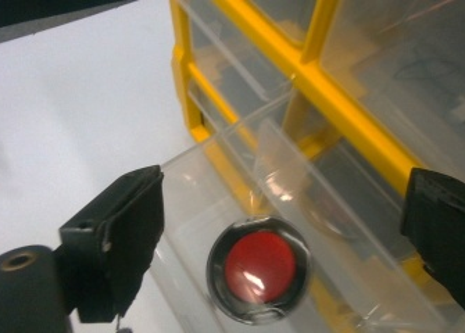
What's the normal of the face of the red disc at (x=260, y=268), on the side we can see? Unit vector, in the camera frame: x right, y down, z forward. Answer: (0.04, -0.44, -0.90)
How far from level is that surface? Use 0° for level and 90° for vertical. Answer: 3 degrees.
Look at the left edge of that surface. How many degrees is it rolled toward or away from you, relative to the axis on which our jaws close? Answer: Toward me by 5 degrees.
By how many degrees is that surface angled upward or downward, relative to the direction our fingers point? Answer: Upward by 44 degrees.
